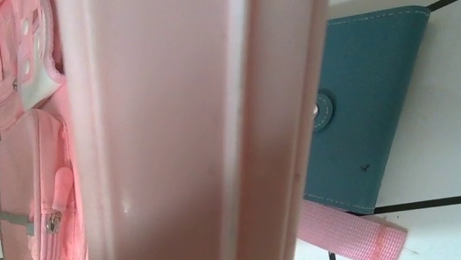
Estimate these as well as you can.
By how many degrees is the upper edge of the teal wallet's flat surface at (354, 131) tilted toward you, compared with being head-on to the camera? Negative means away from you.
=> -11
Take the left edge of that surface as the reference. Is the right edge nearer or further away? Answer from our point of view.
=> nearer
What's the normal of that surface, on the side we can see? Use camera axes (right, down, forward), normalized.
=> (-0.57, -0.18, -0.80)
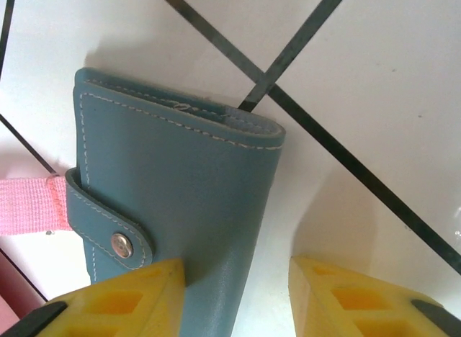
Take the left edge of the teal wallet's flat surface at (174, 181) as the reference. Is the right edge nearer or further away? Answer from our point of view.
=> nearer
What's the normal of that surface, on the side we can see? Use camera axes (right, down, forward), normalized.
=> (-0.48, 0.29, -0.83)
